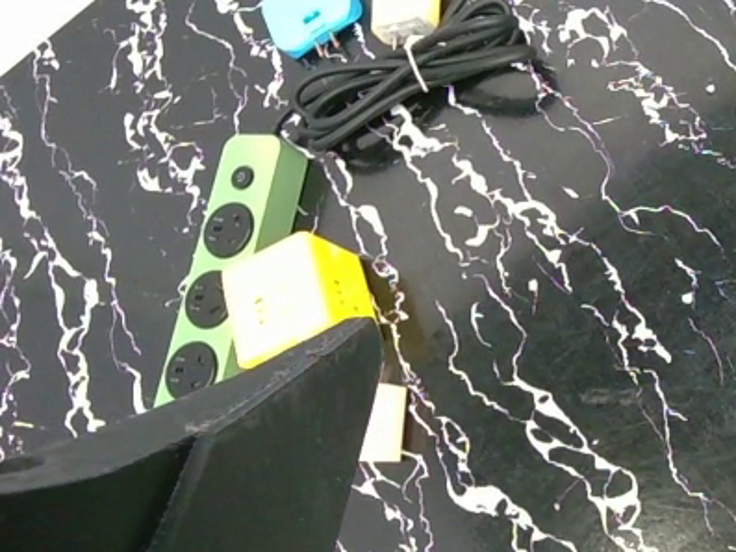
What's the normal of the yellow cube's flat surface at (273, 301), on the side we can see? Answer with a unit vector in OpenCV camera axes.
(-0.51, -0.24, -0.83)
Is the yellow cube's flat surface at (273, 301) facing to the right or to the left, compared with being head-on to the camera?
left
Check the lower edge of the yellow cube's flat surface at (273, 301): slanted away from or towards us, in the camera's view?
towards
